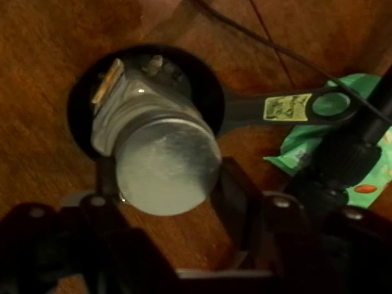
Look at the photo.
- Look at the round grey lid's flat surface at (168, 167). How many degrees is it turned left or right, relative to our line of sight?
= 6° right
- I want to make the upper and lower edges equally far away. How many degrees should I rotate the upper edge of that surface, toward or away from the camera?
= turn it 17° away from the camera
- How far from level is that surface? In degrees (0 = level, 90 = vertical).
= 8°
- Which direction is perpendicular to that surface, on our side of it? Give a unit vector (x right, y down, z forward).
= (0.17, 0.25, -0.95)
